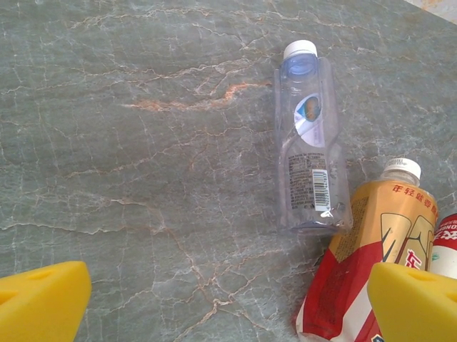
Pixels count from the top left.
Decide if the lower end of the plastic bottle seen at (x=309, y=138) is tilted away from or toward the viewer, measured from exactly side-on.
toward the viewer

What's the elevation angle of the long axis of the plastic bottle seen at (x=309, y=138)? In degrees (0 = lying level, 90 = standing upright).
3 degrees

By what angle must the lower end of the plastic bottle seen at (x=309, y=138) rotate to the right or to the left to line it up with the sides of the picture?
turn it 5 degrees to the left

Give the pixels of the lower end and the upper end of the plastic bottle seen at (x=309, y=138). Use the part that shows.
(x=317, y=231) and (x=300, y=40)

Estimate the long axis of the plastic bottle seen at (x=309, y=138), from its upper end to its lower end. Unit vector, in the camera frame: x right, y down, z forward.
[-0.05, 0.90, -0.43]

